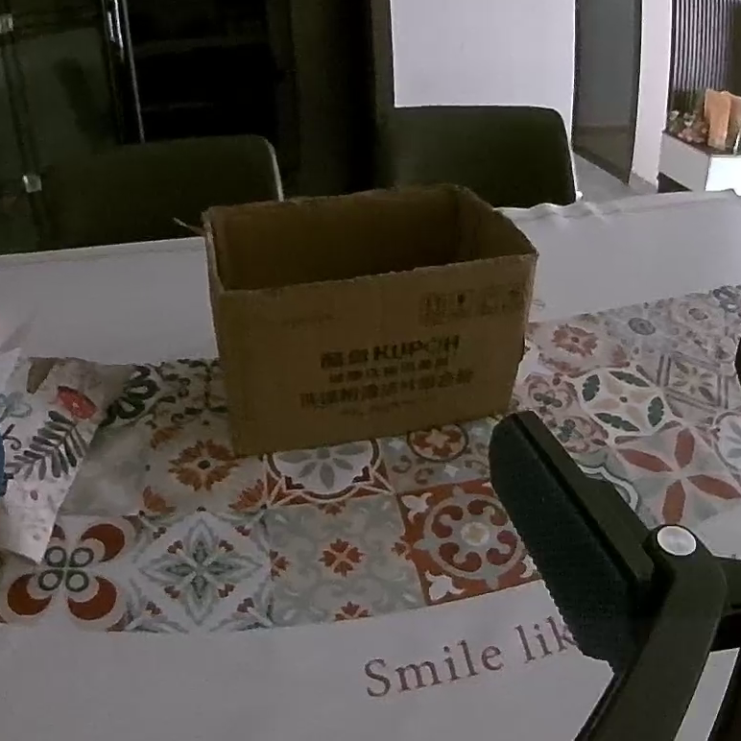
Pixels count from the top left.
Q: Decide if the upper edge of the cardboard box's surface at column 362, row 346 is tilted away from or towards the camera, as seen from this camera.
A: towards
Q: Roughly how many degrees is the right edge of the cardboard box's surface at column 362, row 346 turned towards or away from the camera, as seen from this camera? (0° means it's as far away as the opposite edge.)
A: away by 17 degrees
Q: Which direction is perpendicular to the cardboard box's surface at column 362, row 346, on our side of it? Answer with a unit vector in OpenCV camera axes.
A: (0.25, 0.61, -0.75)
